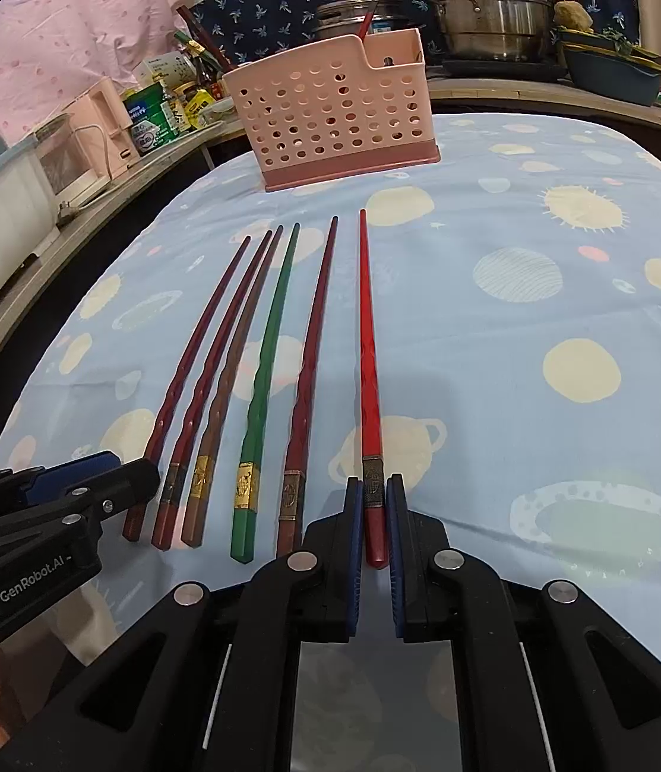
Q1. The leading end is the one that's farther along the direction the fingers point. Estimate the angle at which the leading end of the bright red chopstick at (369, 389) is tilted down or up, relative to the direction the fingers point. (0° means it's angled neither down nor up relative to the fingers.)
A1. Up by 38 deg.

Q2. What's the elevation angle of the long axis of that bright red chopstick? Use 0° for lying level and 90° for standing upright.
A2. 1 deg.

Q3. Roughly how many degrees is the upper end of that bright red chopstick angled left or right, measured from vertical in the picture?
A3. Left by 3 deg.

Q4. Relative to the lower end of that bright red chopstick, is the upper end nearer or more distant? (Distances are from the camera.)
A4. More distant.

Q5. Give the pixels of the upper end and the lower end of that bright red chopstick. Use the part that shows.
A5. (362, 209) and (377, 569)

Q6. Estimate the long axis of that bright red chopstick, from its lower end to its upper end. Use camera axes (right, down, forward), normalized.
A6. x=0.03, y=-0.78, z=0.63

